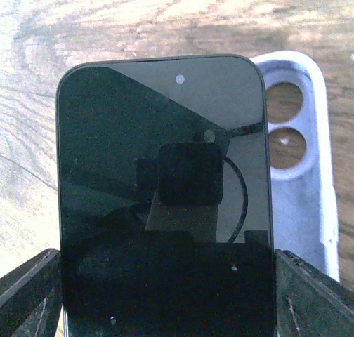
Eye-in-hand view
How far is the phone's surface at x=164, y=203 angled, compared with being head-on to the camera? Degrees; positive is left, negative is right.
4
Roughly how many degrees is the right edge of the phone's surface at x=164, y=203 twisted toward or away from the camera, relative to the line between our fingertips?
4° toward
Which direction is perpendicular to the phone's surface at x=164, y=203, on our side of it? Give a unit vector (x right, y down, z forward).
[-0.03, -0.03, -1.00]
